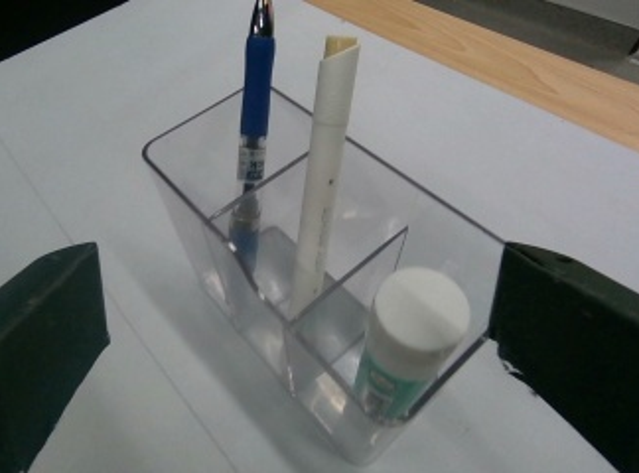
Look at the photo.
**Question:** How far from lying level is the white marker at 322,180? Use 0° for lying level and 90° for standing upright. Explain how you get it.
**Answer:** Ends: lower 304,313; upper 342,35
Axis, upper to lower (right, down, forward): x=-0.13, y=0.90, z=0.41
Up: x=0.02, y=-0.57, z=-0.82
Result: 59 degrees

